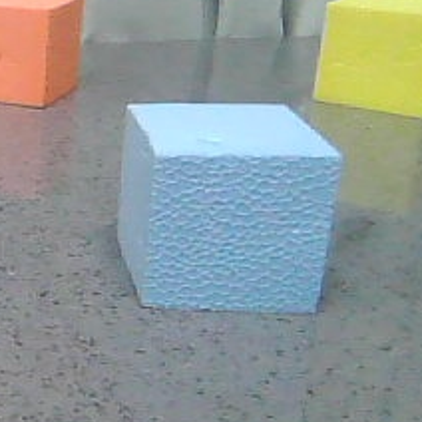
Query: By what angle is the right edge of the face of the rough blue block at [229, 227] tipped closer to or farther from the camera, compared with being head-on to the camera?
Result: 15 degrees farther
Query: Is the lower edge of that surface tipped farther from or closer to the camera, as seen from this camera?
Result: Farther
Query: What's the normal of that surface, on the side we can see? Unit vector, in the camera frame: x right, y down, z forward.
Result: x=0.22, y=0.38, z=-0.90
